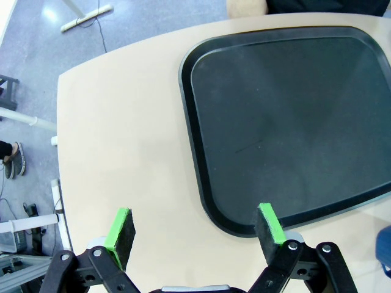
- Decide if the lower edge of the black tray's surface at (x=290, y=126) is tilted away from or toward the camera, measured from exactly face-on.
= Toward
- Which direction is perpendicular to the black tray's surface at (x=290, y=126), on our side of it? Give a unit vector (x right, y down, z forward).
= x=-0.13, y=-0.14, z=-0.98
